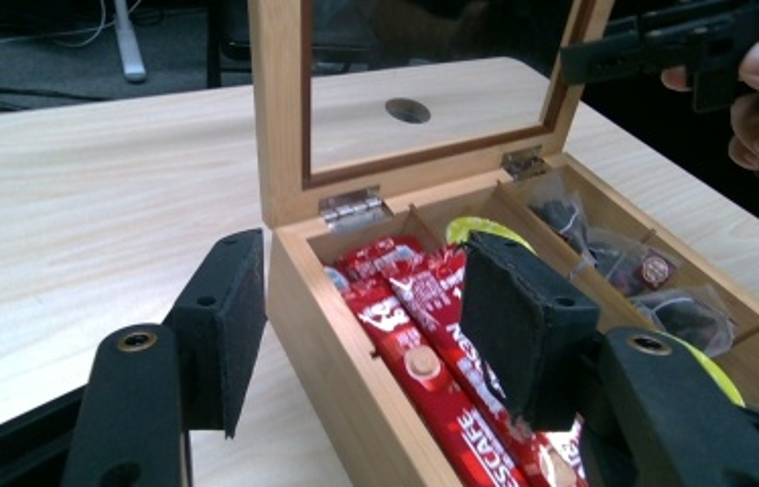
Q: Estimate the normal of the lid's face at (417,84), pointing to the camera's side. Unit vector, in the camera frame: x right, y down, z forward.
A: [0.58, 0.54, -0.60]
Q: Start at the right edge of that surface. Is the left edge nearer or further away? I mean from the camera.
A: Nearer
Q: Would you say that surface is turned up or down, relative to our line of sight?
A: Down
